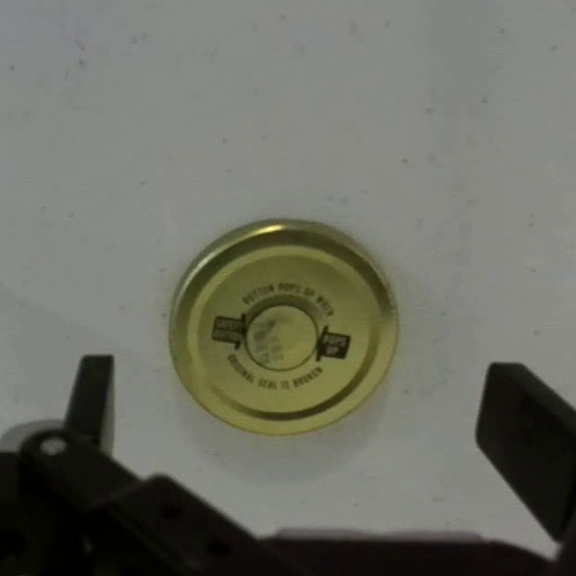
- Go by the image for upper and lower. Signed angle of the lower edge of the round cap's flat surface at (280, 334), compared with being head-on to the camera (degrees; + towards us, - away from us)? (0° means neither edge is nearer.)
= -24
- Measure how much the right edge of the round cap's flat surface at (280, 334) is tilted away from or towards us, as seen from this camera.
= Away by 3 degrees
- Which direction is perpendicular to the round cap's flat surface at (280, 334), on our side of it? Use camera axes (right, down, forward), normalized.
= x=0.06, y=0.34, z=-0.94
